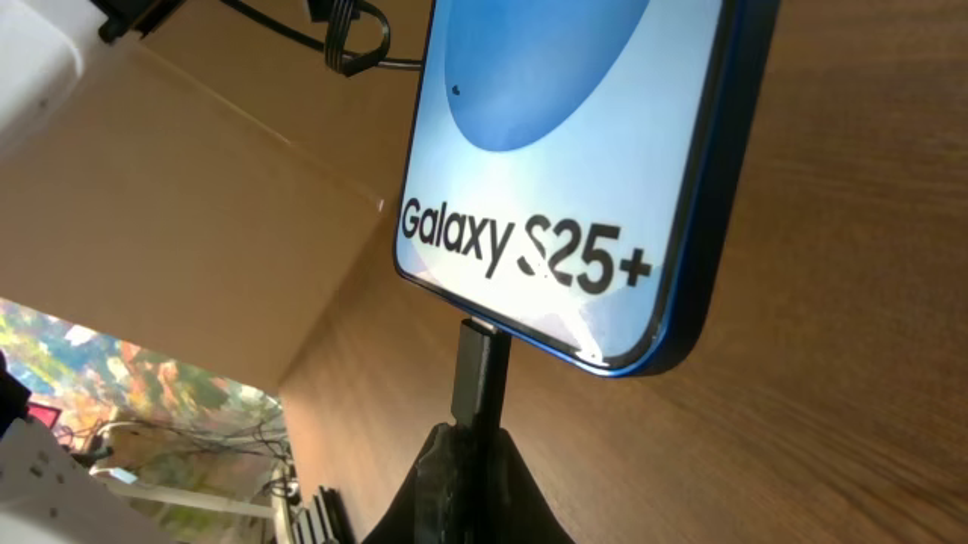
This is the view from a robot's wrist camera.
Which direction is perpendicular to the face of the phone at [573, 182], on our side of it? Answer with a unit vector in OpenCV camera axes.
[-0.78, -0.11, -0.61]
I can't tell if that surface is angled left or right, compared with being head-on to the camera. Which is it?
left
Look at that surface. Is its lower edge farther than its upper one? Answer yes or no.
no
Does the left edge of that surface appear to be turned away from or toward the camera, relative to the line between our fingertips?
away from the camera
